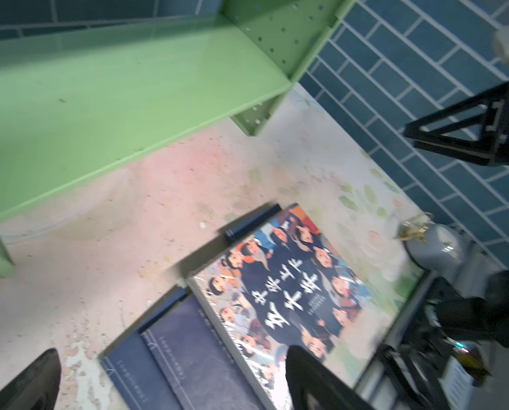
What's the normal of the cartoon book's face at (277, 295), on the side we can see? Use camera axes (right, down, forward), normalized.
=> (0.52, -0.48, -0.71)
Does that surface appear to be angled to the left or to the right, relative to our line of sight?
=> right
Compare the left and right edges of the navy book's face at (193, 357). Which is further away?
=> the right edge
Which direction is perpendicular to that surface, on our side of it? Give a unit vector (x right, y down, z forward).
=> (0.50, -0.51, -0.70)
